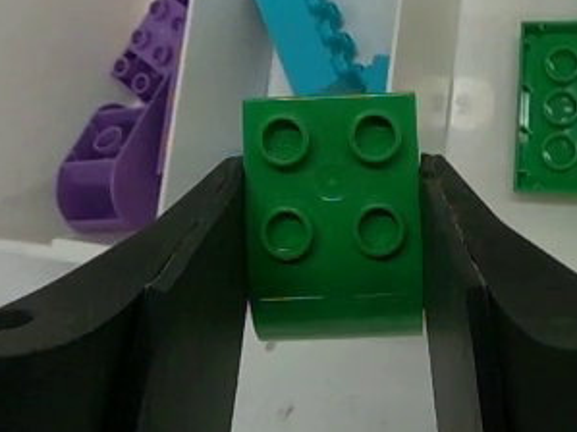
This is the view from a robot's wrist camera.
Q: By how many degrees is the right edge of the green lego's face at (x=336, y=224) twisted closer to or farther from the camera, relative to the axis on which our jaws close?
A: 2 degrees closer
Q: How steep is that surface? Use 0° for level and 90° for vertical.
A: 22 degrees
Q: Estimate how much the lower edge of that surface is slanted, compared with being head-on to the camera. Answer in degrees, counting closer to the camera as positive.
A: -3
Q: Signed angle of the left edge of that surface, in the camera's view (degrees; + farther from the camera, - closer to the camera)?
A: 4
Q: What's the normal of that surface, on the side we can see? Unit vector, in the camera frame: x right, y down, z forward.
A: (-0.14, 0.04, -0.99)
